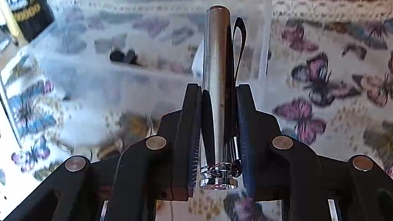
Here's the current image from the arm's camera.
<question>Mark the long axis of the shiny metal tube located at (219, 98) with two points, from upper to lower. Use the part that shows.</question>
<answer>(218, 6) and (220, 189)</answer>
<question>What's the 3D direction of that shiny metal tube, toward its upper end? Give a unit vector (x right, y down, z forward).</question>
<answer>[0.03, -0.92, 0.38]</answer>
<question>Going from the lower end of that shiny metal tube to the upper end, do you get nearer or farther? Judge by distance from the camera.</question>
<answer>farther</answer>
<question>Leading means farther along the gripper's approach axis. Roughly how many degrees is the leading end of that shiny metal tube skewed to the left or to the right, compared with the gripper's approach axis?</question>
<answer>0°</answer>
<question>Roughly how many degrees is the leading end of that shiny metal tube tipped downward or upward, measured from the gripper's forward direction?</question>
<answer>35° upward</answer>
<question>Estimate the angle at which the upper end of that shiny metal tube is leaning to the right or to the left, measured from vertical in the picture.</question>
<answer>1° to the left</answer>
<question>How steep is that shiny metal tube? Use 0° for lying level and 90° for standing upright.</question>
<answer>14°</answer>
